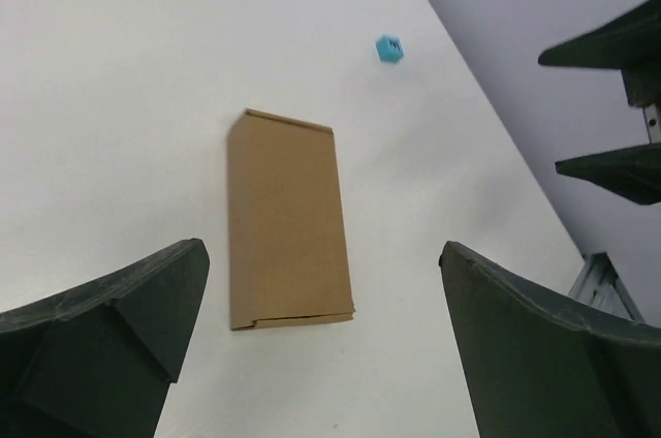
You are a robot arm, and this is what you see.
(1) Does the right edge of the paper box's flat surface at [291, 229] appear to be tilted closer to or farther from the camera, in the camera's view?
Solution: farther
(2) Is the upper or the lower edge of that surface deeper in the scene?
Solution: upper
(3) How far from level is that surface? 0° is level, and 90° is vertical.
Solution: 1 degree
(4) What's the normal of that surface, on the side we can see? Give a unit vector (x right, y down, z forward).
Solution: x=0.53, y=-0.29, z=-0.80
